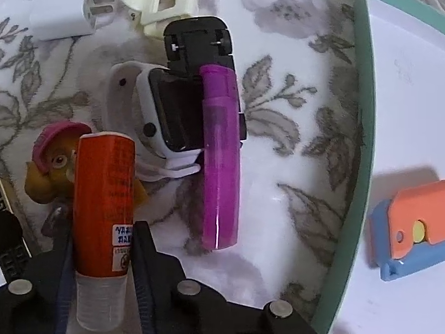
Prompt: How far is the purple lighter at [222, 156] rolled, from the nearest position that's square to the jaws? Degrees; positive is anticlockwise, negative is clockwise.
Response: 0

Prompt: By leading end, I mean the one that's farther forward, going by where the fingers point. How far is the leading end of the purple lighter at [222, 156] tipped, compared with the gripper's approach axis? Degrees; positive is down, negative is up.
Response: -74

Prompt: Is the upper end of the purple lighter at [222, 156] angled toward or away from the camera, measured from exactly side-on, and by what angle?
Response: 0°

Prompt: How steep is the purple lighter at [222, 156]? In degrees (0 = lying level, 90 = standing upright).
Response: 20°

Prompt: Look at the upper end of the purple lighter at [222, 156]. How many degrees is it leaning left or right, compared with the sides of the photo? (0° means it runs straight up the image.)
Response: 0°

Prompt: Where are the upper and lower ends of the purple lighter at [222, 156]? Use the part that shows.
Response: [218, 63] and [218, 249]

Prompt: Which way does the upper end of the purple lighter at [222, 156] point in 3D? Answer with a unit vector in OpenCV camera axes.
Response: (0.01, -1.00, -0.03)

